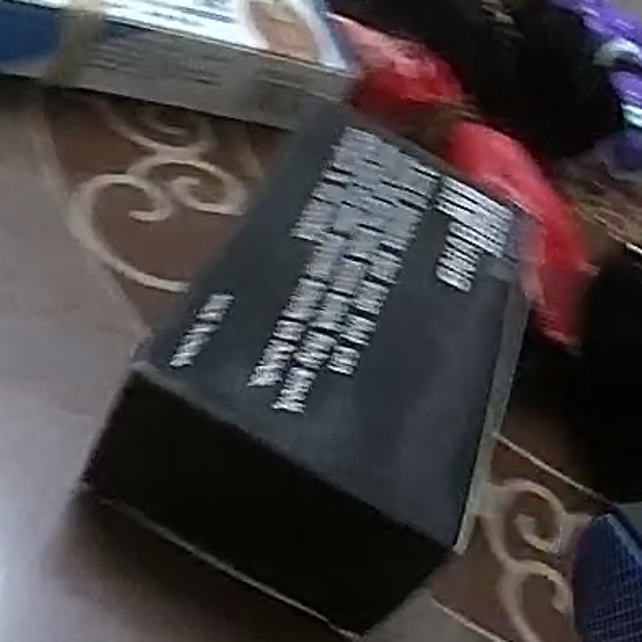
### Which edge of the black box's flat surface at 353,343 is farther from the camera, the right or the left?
the right edge

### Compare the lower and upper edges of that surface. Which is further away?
the upper edge

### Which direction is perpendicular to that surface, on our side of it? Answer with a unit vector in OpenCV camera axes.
(0.41, -0.63, -0.66)

